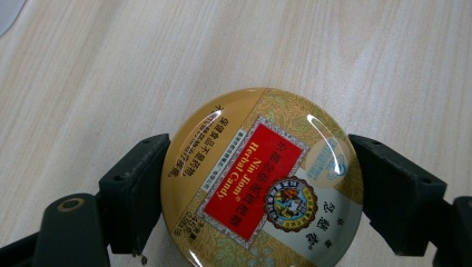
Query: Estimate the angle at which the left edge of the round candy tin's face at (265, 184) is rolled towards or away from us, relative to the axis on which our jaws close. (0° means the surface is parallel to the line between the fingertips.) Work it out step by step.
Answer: Normal (right, down, forward): (0.03, -0.19, -0.98)
Line between the fingertips: (1.00, 0.01, 0.00)
Result: 2 degrees towards.
